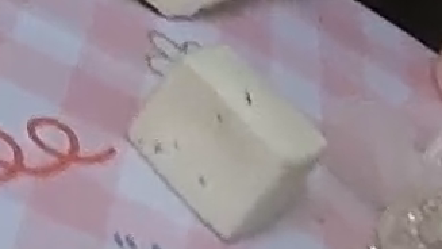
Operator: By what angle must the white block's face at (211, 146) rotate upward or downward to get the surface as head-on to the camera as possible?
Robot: turn it upward by 13°
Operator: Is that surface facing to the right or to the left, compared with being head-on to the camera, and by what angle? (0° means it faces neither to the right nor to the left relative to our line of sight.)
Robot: to the left by 32°
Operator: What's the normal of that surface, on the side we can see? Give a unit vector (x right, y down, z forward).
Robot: x=-0.51, y=0.18, z=-0.84
